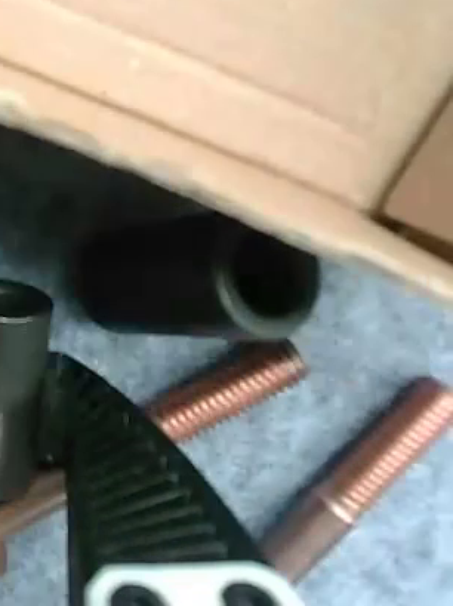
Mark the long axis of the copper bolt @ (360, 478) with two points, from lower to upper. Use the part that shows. (276, 566) and (446, 386)
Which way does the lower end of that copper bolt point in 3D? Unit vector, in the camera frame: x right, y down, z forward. (-0.63, 0.78, 0.05)
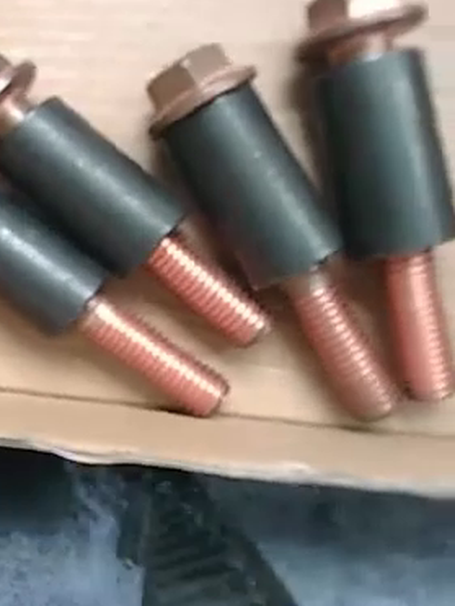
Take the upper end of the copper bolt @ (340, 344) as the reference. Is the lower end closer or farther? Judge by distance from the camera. Farther.
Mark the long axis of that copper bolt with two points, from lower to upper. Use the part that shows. (379, 418) and (303, 273)
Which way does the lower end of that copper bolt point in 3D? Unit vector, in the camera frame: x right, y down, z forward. (0.44, 0.88, 0.20)
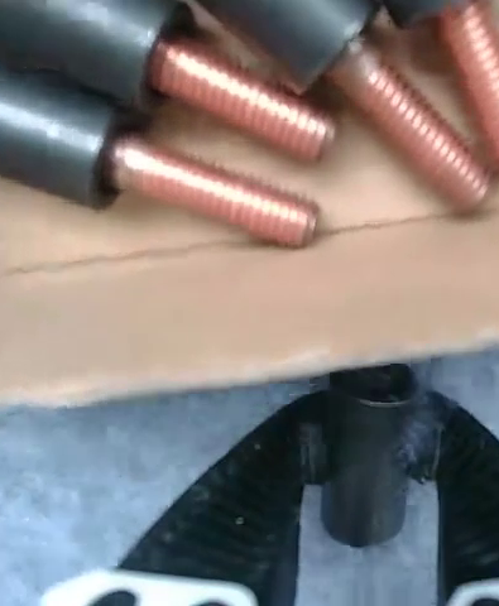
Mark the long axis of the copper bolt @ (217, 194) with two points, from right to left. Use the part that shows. (315, 228) and (107, 156)
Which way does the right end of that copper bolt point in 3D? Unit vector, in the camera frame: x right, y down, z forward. (0.95, 0.29, 0.03)
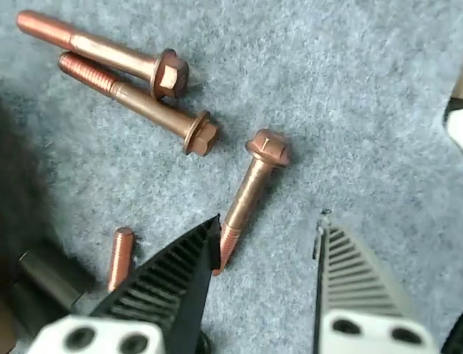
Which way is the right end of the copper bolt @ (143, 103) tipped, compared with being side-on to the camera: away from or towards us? Towards us.
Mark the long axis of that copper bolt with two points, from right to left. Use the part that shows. (214, 143) and (59, 57)
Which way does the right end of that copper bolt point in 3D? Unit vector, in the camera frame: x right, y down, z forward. (0.87, 0.49, -0.10)
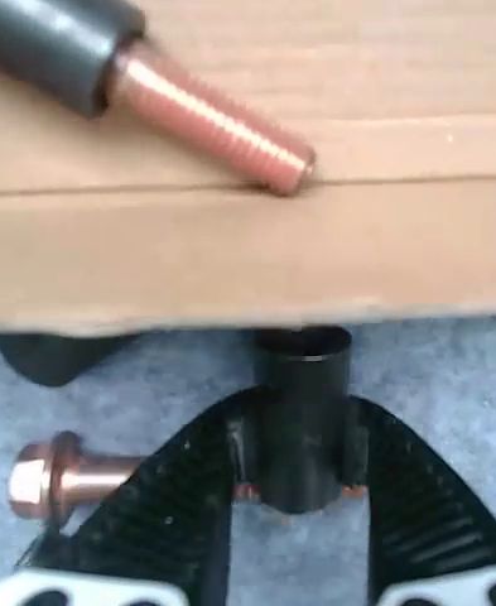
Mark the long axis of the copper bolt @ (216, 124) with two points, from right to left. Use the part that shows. (308, 178) and (113, 63)
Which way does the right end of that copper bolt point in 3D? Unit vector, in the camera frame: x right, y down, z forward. (0.88, 0.42, 0.24)
